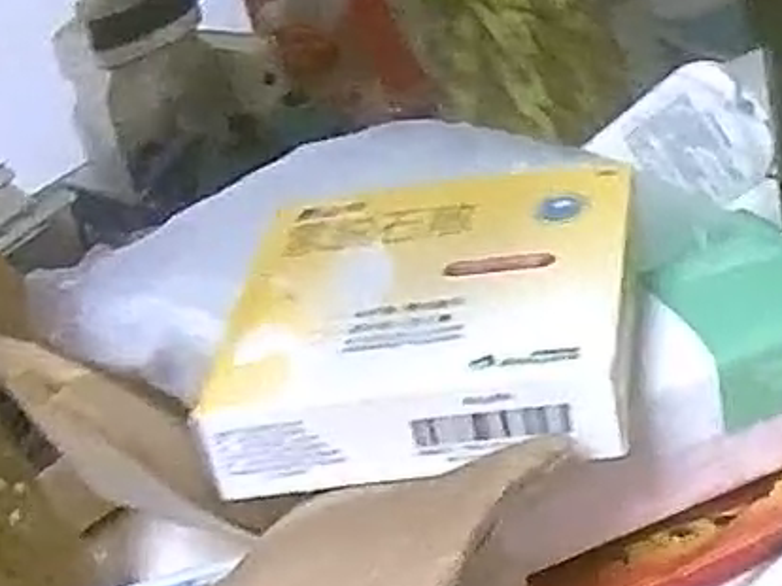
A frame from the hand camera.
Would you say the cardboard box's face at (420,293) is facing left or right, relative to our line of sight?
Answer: Left.
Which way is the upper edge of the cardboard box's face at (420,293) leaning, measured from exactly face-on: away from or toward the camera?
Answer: Away from the camera.
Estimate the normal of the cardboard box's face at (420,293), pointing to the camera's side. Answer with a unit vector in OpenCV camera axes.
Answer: x=-0.22, y=-0.82, z=-0.54
